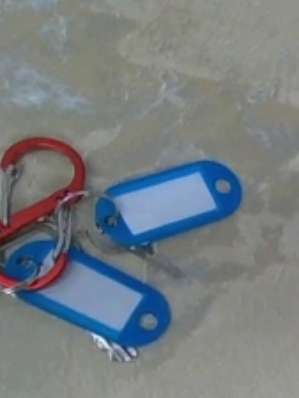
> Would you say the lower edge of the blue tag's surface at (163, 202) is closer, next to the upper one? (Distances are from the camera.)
Yep.
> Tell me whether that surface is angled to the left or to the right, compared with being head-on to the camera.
To the right.
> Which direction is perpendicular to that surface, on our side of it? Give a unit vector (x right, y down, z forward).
x=0.13, y=-0.23, z=-0.97
